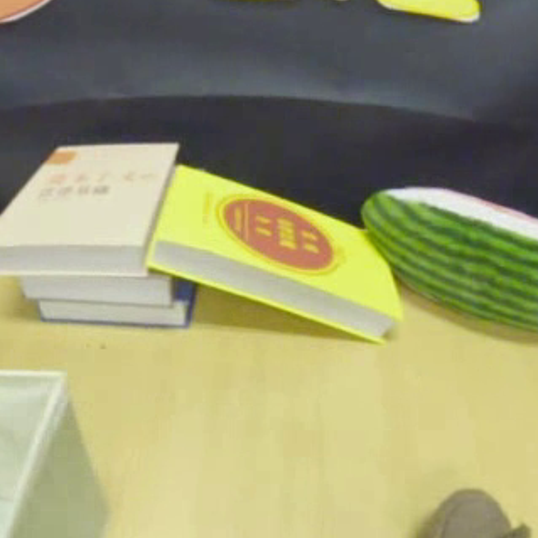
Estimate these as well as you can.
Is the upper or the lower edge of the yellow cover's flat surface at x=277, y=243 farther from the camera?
the upper edge
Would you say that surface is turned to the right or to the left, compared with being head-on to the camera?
to the right
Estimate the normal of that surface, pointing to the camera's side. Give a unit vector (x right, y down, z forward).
[0.41, -0.73, -0.54]
